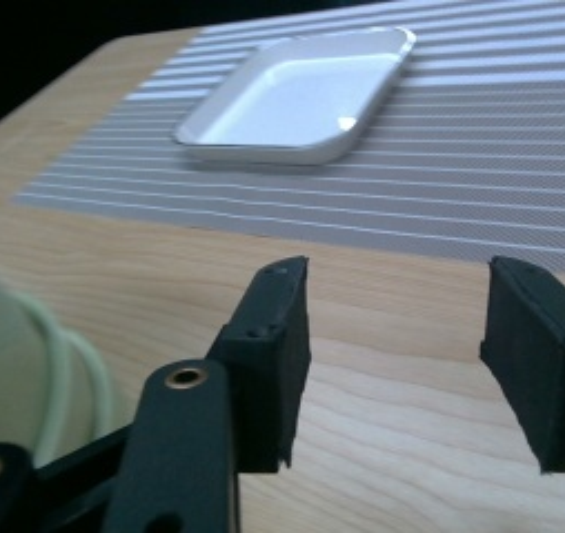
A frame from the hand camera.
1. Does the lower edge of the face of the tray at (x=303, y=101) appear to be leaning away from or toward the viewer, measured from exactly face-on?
toward
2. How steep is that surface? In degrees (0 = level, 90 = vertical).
1°
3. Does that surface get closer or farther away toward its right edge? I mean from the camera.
closer
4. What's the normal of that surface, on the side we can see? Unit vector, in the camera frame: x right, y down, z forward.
(-0.40, -0.63, -0.67)
